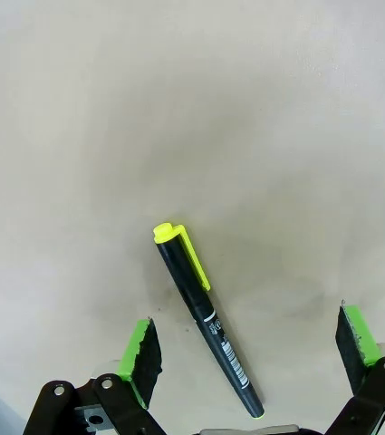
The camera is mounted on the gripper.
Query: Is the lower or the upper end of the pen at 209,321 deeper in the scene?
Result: the lower end
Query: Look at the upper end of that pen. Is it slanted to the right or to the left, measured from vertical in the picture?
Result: to the left
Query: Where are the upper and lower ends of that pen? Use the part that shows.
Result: 164,223 and 257,418
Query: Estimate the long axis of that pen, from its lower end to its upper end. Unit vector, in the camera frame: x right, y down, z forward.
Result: (-0.37, -0.89, -0.26)
